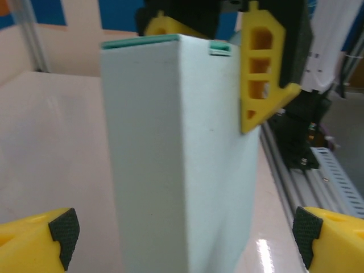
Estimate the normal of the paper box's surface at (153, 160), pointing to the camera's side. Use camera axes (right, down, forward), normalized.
[-0.40, 0.26, -0.88]
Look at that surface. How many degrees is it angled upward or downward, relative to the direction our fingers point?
up by 10 degrees
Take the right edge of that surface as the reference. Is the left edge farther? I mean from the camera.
yes
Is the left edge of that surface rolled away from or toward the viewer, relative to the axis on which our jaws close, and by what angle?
away by 23 degrees
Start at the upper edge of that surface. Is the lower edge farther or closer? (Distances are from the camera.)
farther
